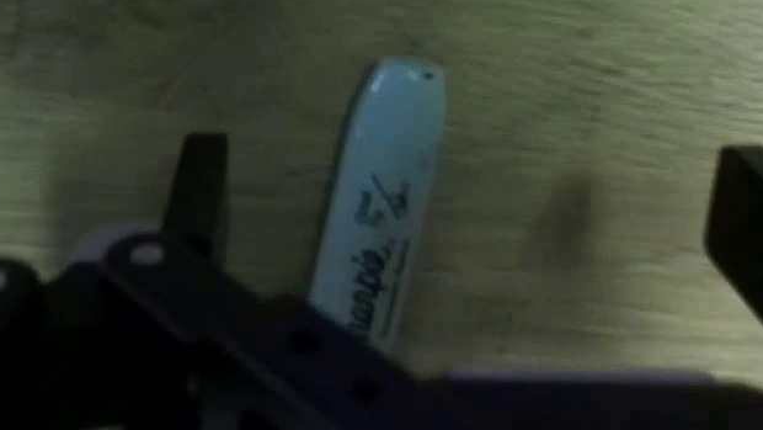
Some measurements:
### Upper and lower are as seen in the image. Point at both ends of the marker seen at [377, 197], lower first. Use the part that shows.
[353, 342] and [400, 56]

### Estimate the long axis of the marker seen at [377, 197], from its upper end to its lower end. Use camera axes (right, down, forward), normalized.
(-0.16, 0.91, 0.38)

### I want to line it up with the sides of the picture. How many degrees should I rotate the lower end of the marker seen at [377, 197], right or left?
Turn it right by 9 degrees

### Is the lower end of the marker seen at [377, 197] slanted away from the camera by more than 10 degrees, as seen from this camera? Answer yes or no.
Yes

